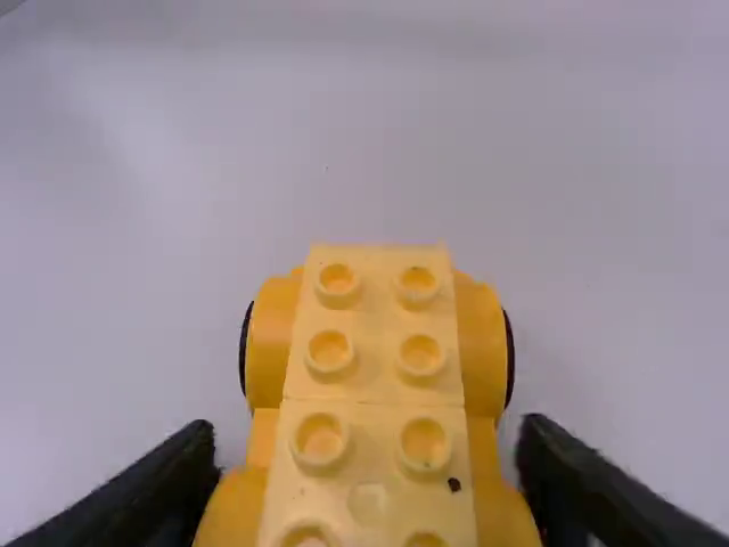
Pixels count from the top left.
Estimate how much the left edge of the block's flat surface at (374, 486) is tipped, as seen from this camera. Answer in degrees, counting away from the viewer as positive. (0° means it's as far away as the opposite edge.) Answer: 0
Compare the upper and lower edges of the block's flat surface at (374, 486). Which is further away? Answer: Upper.
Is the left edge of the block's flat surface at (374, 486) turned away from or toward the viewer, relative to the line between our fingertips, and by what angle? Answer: 0 deg.
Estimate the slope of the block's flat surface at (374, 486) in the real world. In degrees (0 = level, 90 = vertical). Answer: 4 deg.
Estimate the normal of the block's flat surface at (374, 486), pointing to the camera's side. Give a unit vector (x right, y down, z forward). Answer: x=-0.02, y=-0.69, z=-0.72
